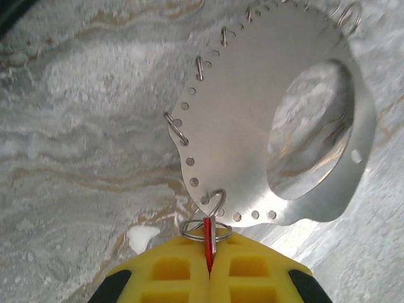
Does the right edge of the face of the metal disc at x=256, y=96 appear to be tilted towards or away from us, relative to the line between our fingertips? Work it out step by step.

Normal (right, down, forward): x=0.39, y=-0.08, z=-0.92
Line between the fingertips: x=1.00, y=0.00, z=-0.03
Result: away from us

